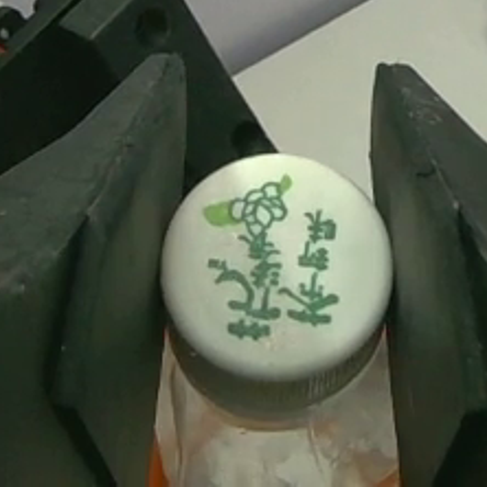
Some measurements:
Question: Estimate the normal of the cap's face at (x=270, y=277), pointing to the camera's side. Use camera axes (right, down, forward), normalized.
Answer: (-0.08, -0.32, -0.94)

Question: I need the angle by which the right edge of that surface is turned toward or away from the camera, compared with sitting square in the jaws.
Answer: 2 degrees toward

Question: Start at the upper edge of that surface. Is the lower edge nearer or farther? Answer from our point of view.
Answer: Nearer

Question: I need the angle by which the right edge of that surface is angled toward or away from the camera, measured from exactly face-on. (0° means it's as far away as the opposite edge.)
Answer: 3 degrees toward

